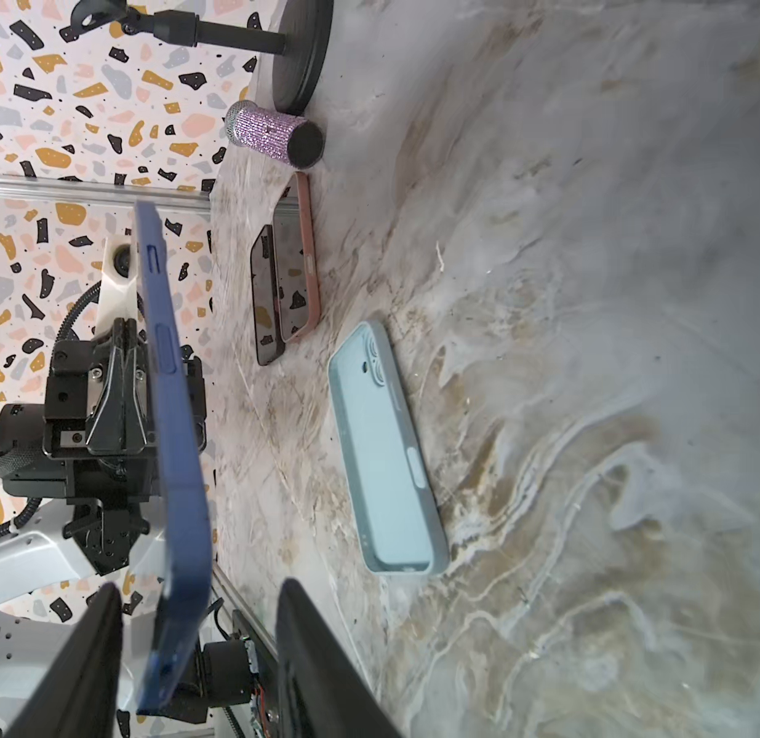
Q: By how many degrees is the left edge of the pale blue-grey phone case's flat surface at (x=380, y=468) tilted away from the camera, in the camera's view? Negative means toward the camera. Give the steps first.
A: Normal (right, down, forward): (-0.84, 0.00, -0.54)
Result: 58
